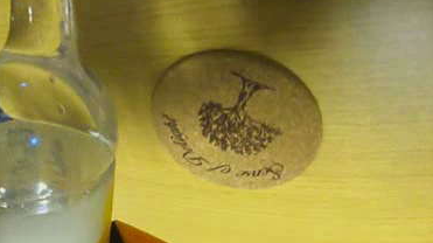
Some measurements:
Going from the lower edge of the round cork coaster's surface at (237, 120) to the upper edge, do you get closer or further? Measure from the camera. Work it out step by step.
Normal (right, down, forward): [-0.35, 0.59, -0.73]
Result: Closer.
